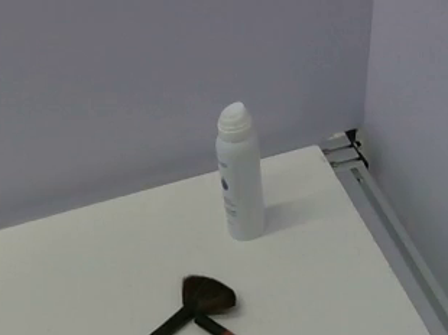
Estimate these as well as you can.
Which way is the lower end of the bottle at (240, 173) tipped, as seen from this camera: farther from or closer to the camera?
farther
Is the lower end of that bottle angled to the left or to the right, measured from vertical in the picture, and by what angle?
right by 5°
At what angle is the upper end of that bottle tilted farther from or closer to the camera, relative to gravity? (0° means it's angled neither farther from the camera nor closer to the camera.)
farther by 2°
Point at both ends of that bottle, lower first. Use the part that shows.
(246, 239) and (234, 103)
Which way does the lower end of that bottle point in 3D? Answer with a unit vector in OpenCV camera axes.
[0.11, 0.82, 0.56]
